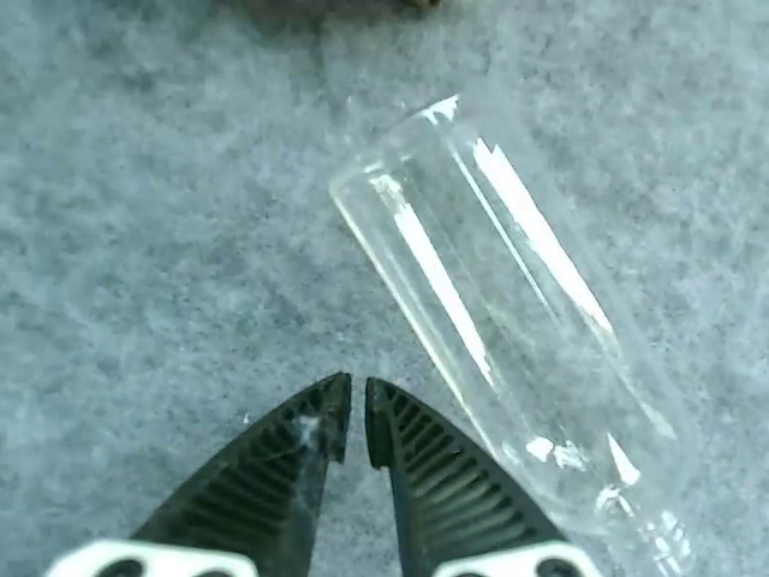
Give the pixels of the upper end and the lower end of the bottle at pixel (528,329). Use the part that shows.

(400,123) and (681,575)

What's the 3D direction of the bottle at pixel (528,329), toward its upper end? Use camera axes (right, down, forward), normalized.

(-0.54, -0.84, -0.07)

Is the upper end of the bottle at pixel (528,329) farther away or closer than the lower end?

closer

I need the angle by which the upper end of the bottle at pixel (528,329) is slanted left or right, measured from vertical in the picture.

left by 32 degrees

